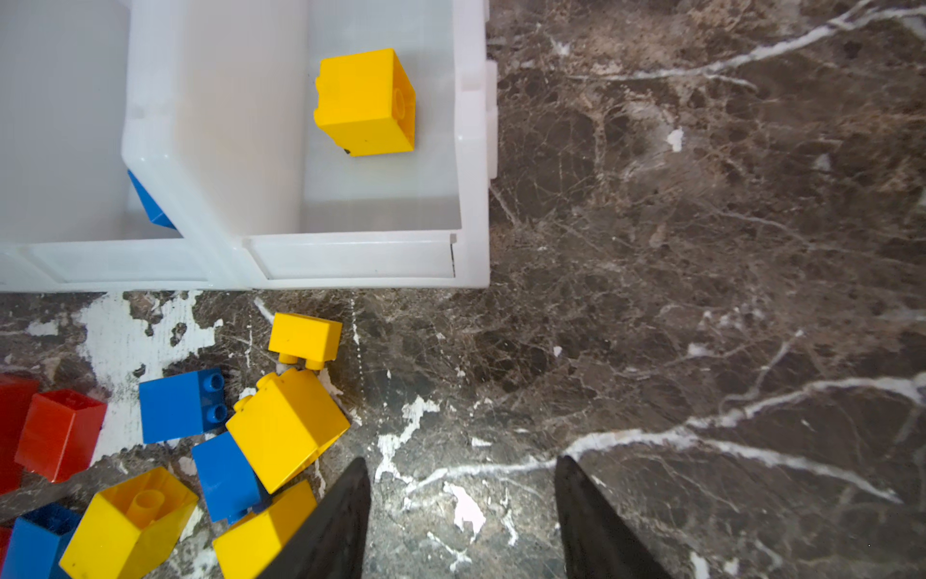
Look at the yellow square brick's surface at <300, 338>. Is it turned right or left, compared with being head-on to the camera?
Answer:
Left.
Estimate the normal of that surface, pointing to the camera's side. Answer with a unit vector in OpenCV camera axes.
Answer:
(-0.13, -0.06, -0.99)
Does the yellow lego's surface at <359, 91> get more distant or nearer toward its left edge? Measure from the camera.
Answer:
More distant.
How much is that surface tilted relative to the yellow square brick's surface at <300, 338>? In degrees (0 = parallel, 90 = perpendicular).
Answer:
2 degrees.
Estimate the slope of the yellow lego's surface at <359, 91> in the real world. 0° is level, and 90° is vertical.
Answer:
2 degrees.
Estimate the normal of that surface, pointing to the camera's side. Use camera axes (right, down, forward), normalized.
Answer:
(-0.16, -0.06, -0.99)
